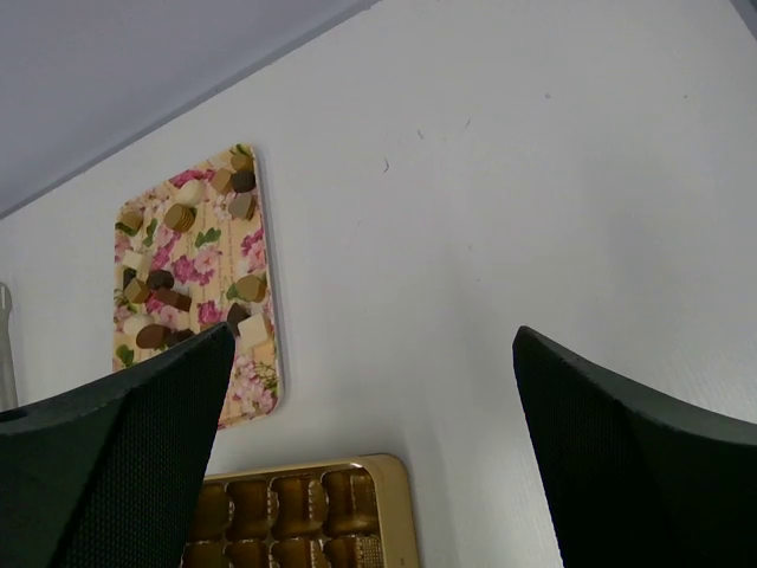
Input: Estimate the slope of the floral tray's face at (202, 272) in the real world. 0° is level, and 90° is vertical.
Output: 1 degree
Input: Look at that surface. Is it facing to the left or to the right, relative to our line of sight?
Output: left
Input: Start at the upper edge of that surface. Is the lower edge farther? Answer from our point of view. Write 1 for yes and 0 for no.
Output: 0
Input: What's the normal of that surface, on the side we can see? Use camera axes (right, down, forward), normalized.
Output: (-0.40, -0.26, -0.88)
